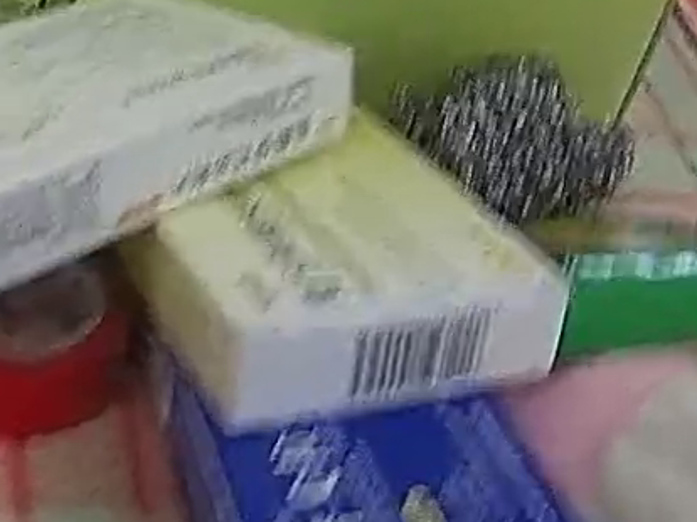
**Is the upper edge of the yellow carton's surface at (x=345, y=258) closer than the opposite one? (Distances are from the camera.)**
no

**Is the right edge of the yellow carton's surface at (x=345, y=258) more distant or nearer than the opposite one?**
more distant

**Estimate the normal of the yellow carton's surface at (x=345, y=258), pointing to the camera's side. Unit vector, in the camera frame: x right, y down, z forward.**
x=0.14, y=-0.86, z=-0.49

